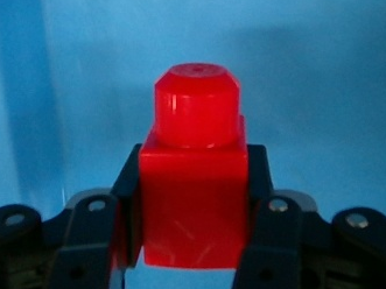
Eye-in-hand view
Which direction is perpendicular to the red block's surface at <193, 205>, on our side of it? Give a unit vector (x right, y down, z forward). (-0.12, 0.34, -0.93)
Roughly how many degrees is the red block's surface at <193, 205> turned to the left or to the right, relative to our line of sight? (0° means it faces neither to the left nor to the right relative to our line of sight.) 8 degrees left
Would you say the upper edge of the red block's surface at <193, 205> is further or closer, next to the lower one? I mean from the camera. closer
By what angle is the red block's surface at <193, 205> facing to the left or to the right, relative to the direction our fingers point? 3 degrees left
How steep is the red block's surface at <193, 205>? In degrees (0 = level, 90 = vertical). 8 degrees
